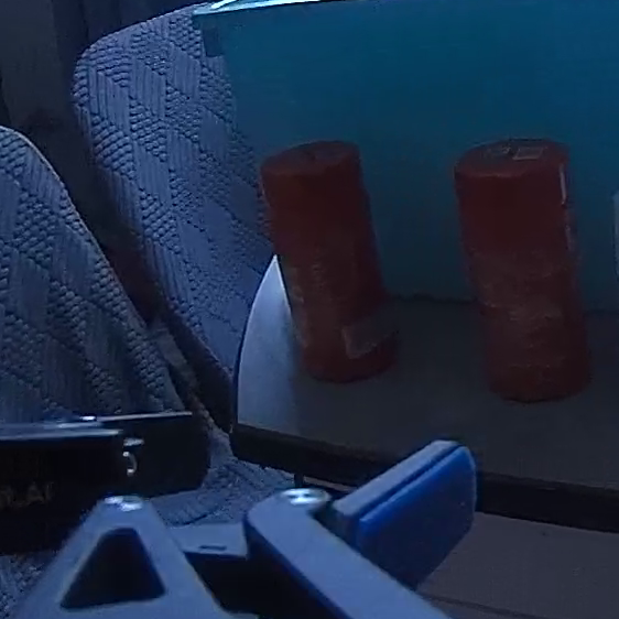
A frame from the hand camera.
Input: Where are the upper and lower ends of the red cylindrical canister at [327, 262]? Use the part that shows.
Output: [304, 144] and [356, 379]
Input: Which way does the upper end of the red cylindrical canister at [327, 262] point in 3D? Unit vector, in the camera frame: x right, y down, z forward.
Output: (-0.23, -0.90, -0.38)
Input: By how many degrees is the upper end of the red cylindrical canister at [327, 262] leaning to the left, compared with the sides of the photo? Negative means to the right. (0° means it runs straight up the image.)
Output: 12
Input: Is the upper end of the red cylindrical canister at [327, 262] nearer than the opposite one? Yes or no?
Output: Yes
